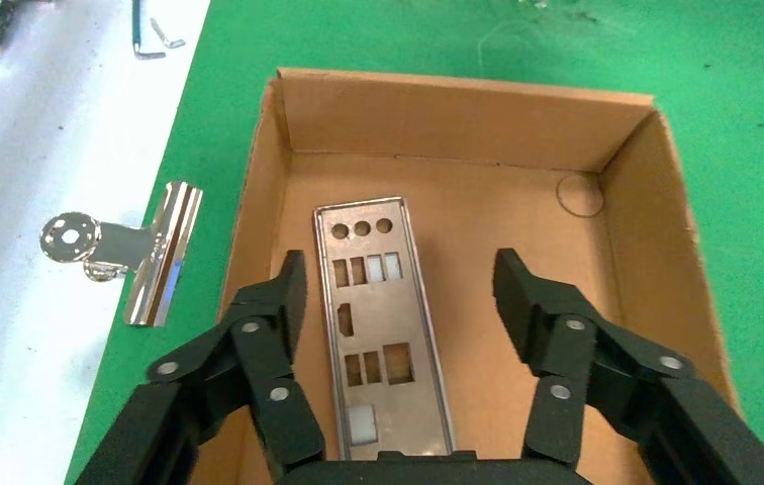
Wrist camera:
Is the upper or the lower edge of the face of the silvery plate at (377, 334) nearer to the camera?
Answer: lower
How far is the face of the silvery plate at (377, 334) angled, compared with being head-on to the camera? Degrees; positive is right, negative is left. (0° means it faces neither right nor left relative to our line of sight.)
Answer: 3
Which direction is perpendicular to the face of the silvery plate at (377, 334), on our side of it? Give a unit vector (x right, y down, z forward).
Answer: [0.06, -0.38, -0.92]
